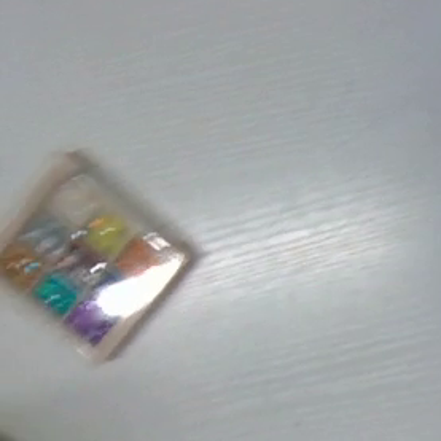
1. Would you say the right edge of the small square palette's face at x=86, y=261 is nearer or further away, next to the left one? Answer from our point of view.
Nearer
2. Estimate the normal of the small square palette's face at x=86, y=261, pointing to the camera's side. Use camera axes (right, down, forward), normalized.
[-0.40, 0.05, -0.91]
